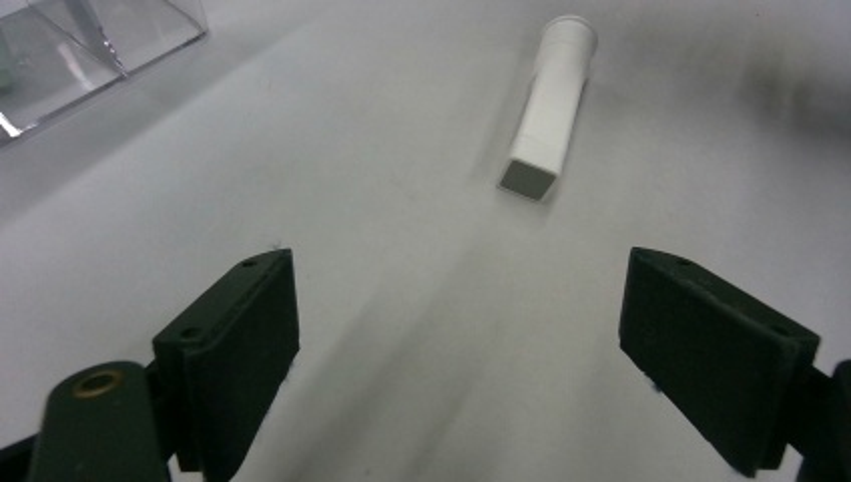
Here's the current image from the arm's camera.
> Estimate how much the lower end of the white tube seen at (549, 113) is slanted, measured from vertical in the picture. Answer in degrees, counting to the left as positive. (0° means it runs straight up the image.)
17
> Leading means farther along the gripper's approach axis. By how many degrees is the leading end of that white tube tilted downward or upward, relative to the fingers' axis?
43° up.
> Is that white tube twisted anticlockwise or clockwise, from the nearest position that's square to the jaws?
Clockwise.
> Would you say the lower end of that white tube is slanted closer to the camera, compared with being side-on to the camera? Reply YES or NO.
YES
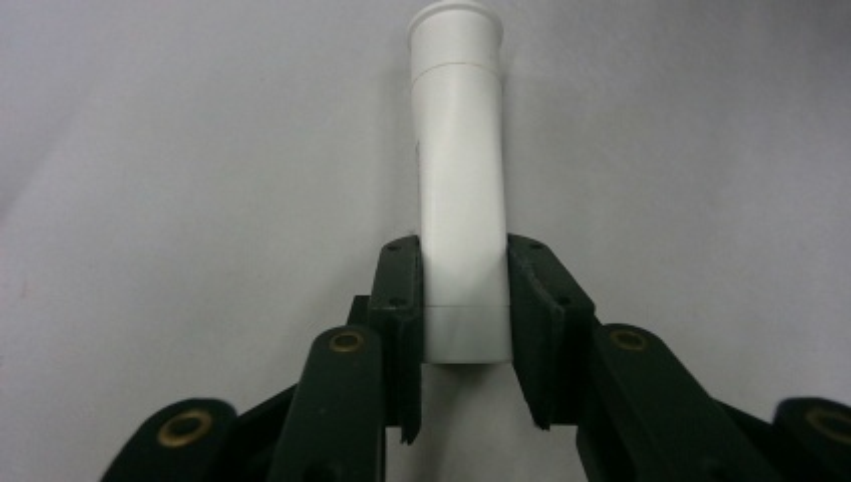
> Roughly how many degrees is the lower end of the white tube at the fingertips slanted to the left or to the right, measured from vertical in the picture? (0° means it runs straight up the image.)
4° right.
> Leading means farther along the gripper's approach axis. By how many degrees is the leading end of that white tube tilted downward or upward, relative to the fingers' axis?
58° up.
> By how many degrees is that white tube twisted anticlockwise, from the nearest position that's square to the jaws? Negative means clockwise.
3
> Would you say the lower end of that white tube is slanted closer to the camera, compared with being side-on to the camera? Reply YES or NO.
YES
